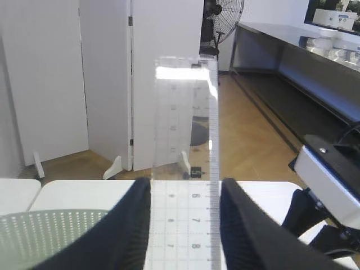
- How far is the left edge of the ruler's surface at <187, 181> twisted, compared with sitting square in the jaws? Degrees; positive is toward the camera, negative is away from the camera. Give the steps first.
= Normal (right, down, forward): x=0.03, y=-0.25, z=-0.97
Line between the fingertips: x=1.00, y=0.01, z=0.00
Result: 2
